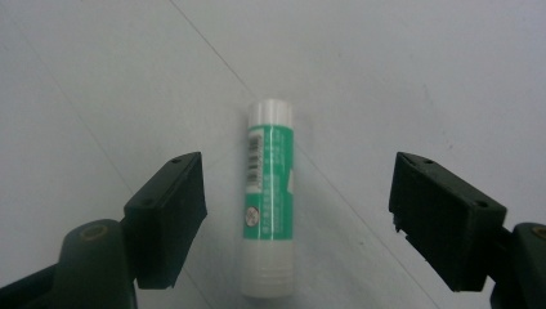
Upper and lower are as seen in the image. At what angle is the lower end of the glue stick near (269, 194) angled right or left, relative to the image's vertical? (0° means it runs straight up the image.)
2 deg left
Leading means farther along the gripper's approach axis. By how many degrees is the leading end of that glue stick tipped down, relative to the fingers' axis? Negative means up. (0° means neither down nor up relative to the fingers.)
-60
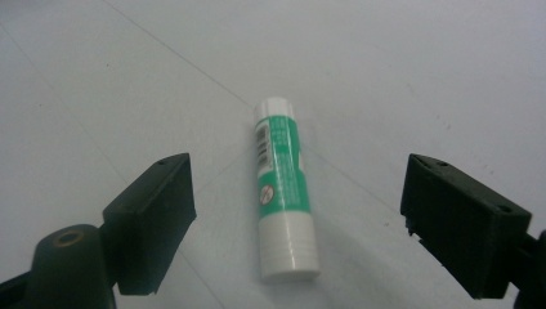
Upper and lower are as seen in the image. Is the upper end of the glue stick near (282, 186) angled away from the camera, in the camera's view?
yes
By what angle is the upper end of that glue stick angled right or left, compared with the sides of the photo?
5 deg left
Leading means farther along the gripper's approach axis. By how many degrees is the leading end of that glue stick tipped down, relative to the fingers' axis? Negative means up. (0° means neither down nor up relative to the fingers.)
-40
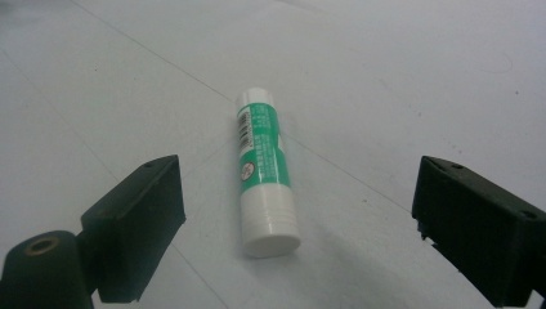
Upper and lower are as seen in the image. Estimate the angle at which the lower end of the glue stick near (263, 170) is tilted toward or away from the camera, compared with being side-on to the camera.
37 deg toward
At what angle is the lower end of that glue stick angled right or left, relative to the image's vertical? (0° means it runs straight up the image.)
7 deg right
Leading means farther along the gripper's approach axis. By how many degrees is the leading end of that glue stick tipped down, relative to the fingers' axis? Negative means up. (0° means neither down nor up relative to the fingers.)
-35
